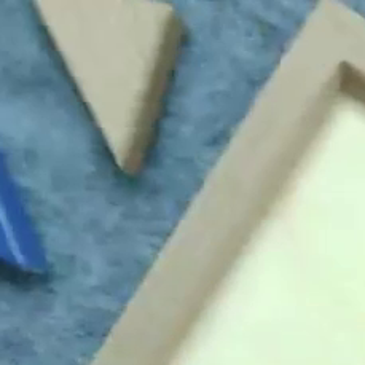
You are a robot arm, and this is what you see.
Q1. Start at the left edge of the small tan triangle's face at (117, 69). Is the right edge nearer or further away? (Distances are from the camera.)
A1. nearer

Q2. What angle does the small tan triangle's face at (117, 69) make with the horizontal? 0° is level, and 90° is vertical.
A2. 2 degrees

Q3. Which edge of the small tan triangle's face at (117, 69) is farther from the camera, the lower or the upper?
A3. upper

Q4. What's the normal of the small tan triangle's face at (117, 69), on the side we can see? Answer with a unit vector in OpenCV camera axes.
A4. (-0.36, -0.22, -0.91)

